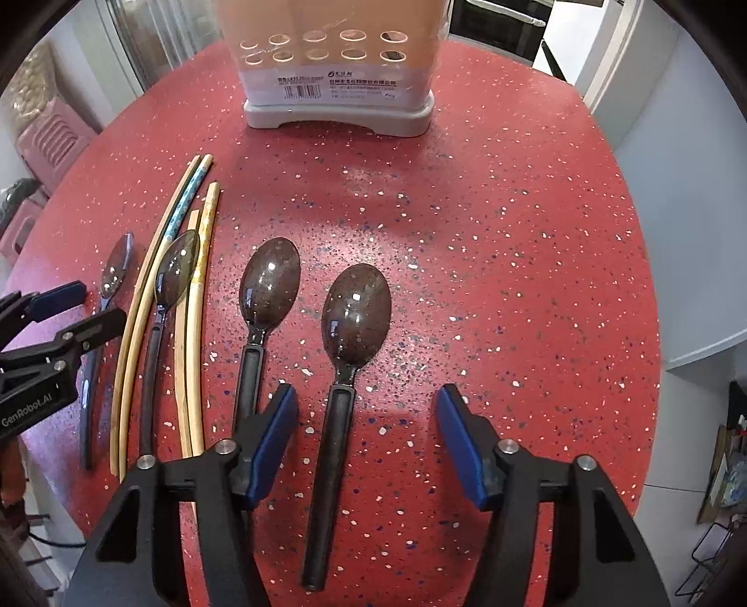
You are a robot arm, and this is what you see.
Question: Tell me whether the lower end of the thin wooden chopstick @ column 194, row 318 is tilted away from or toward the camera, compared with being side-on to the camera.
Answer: toward

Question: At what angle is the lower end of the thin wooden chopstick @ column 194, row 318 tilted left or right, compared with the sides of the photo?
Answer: 4° left

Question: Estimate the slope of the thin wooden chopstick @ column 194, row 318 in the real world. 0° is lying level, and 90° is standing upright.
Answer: 0°

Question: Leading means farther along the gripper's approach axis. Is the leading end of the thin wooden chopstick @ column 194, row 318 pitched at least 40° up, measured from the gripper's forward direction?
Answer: yep

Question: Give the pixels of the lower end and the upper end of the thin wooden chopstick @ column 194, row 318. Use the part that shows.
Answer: column 198, row 455 and column 217, row 182

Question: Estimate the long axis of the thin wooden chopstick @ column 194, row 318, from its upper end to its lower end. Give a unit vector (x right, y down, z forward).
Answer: x=0.14, y=0.92, z=-0.36

